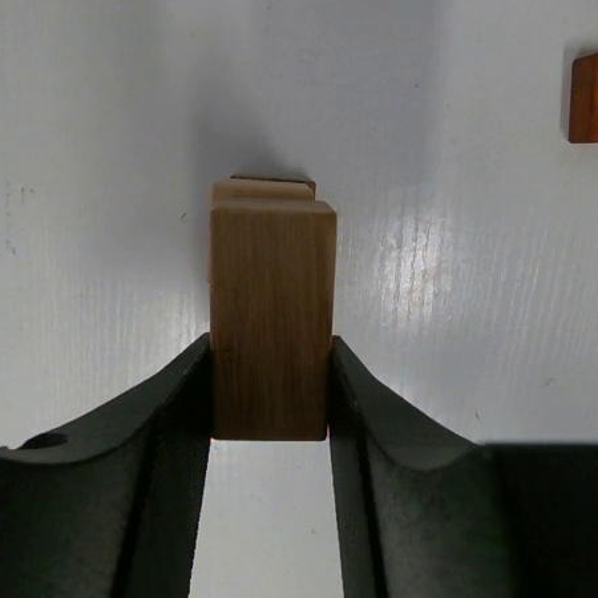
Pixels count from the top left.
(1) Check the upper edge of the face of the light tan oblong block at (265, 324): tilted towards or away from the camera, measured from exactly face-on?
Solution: Towards.
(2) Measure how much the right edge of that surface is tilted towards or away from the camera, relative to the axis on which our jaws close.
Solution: 2 degrees away.
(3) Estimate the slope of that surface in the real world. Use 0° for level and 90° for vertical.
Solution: 1 degree.
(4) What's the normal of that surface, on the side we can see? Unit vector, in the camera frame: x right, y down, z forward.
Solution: [0.04, 0.27, -0.96]
